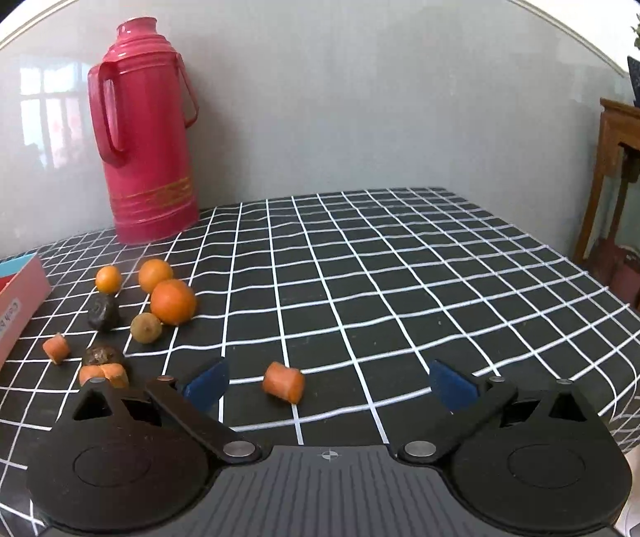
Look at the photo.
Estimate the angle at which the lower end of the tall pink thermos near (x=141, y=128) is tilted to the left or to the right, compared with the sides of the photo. To the right by 5°.
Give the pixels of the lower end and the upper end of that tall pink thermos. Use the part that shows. (x=159, y=240) and (x=140, y=17)
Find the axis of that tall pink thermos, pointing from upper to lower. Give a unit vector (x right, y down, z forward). [0.00, 0.87, 0.49]
